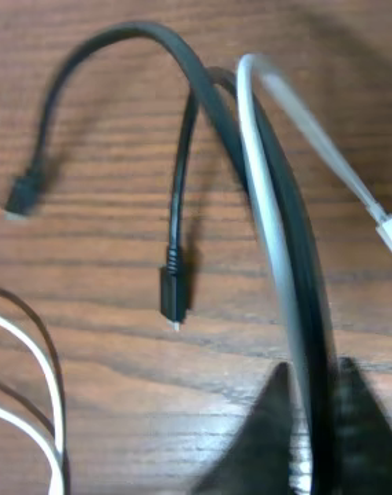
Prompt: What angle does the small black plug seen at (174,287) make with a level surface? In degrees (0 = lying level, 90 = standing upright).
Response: 1°

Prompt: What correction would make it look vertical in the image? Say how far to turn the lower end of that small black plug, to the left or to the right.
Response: 0°

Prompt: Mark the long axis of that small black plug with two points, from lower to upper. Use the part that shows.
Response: (174,330) and (174,245)

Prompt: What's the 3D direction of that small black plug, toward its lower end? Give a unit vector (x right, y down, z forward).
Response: (0.00, 1.00, -0.06)

